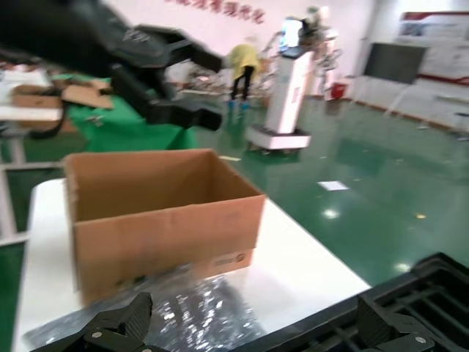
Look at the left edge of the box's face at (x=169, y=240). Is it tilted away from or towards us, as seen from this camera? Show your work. Normal (right, down, forward): x=0.48, y=0.44, z=-0.76
Result: towards
